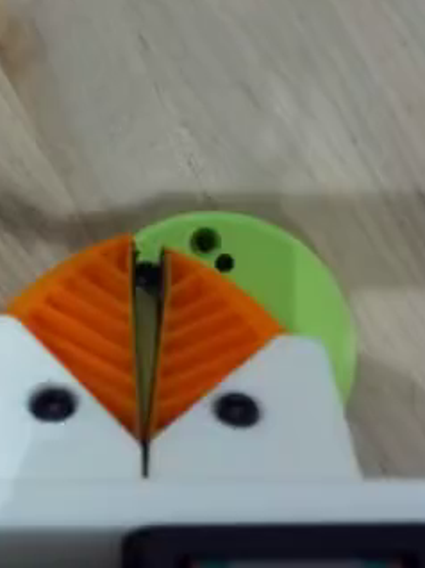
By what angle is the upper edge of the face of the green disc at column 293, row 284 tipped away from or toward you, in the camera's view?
away from me by 8 deg
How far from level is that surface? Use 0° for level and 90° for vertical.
14 deg
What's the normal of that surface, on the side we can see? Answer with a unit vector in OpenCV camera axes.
x=-0.09, y=-0.14, z=-0.99
